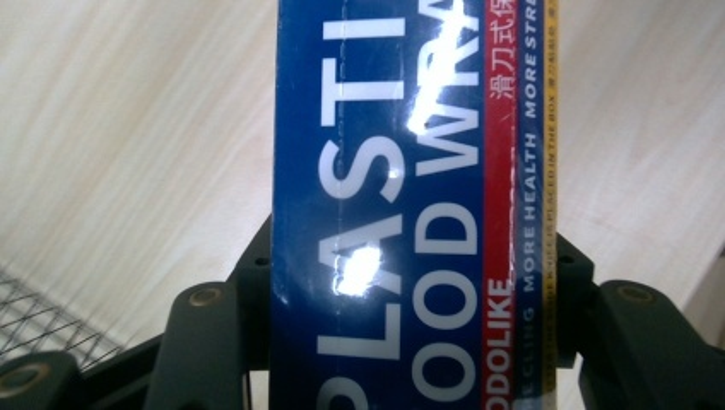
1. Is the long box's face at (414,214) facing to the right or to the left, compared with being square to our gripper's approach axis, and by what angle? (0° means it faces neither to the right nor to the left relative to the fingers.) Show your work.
Normal (right, down, forward): x=-0.13, y=-0.04, z=-0.99
Fingers: x=0.00, y=-0.30, z=0.95
Result: 8 deg left
